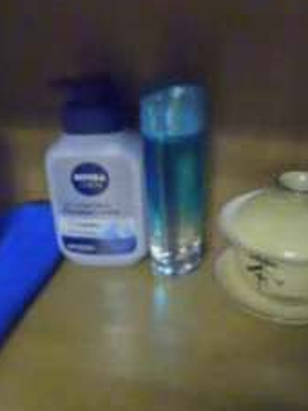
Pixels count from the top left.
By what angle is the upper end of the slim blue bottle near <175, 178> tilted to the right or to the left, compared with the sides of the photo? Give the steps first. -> Ends: upper <175, 82>; lower <177, 276>
Result: 0 degrees
